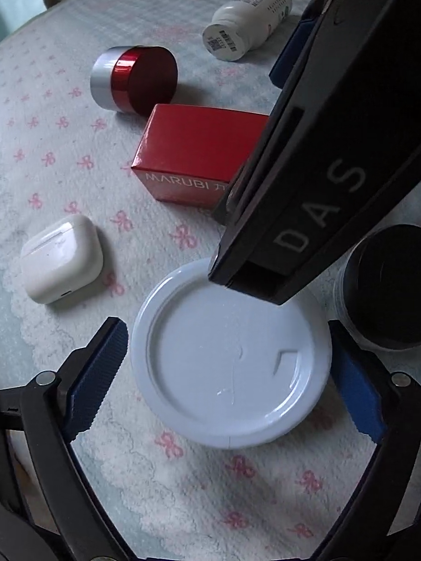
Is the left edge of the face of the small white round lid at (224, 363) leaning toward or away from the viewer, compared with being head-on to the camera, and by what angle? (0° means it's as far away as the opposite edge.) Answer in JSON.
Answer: {"direction": "away", "degrees": 6}
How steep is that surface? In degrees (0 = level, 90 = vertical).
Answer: 2°.
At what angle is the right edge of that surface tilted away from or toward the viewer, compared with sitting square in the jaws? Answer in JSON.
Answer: {"direction": "toward", "degrees": 7}
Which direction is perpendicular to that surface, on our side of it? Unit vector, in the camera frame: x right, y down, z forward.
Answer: x=-0.16, y=-0.16, z=-0.97
